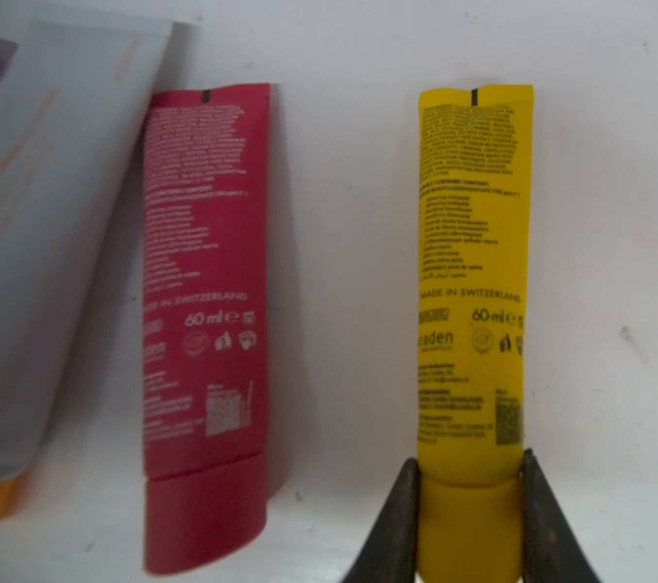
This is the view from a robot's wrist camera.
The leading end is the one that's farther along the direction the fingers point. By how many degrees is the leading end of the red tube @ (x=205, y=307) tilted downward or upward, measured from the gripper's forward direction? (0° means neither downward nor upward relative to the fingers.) Up by 50°
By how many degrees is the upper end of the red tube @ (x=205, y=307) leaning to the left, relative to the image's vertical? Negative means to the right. -1
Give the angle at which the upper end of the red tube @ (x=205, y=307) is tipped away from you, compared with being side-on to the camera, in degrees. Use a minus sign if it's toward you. 18
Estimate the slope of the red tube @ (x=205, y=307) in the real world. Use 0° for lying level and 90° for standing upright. 6°
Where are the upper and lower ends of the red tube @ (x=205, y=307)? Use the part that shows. (x=208, y=64) and (x=202, y=566)
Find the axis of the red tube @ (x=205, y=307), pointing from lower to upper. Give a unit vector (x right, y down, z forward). [-0.07, -0.96, 0.26]
